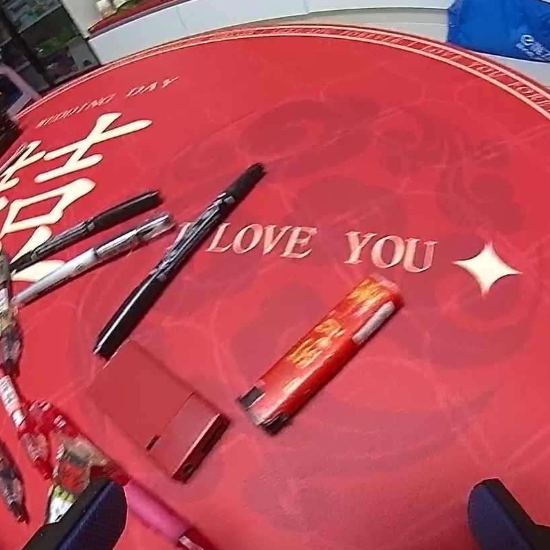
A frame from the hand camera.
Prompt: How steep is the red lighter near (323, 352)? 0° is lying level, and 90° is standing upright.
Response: 0°

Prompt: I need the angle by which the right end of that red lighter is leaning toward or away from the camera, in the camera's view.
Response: 12° away from the camera

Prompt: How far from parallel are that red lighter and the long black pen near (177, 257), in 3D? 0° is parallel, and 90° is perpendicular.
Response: 10°

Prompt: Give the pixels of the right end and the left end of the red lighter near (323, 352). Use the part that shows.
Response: (392, 282) and (252, 421)

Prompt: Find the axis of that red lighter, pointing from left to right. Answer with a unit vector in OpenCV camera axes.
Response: x=0.72, y=-0.66, z=0.23

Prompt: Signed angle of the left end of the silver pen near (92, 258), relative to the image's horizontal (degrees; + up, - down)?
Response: -28

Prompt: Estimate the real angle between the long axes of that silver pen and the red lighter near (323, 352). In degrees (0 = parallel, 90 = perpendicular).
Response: 31°

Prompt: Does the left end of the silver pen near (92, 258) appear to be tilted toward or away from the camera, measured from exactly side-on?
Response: away from the camera

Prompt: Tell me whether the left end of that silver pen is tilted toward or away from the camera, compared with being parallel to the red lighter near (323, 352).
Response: away from the camera

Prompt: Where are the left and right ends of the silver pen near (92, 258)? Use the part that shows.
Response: (14, 303) and (173, 219)

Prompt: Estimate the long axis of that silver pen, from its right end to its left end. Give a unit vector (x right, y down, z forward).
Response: x=-0.93, y=0.33, z=0.13

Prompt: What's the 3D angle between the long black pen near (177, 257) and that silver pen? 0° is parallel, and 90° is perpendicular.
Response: 41°

